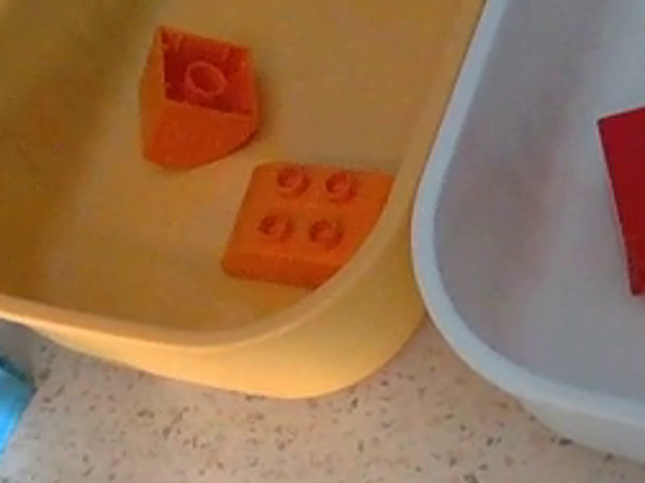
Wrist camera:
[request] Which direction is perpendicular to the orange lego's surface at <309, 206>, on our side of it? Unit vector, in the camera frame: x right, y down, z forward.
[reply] (-0.34, -0.50, -0.79)
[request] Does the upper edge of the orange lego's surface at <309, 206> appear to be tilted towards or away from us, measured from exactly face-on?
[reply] away
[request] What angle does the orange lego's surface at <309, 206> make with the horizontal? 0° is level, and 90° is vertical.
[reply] 1 degree
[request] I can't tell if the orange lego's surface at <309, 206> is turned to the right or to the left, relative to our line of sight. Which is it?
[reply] left
